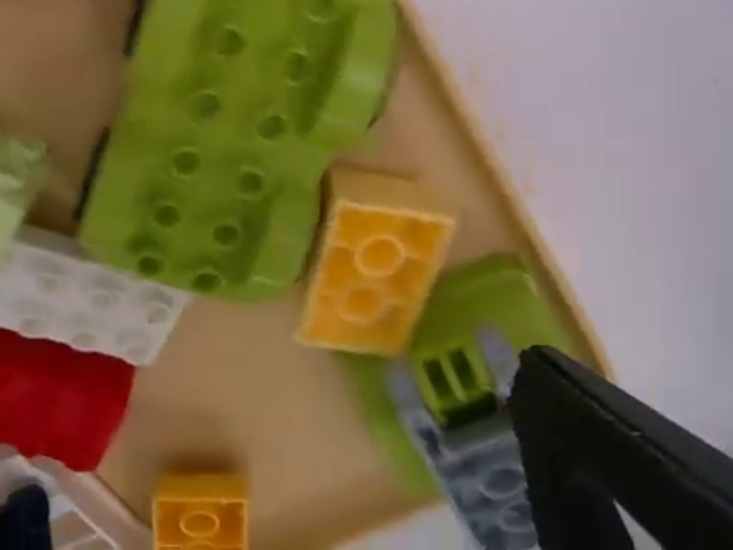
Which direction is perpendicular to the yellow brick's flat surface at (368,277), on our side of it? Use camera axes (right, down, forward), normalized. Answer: [0.21, 0.53, -0.82]
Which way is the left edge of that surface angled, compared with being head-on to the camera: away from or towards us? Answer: Towards.
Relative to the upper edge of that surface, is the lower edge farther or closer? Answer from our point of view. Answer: Farther.
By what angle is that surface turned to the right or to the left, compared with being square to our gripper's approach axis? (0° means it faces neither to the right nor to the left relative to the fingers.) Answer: 3° right.
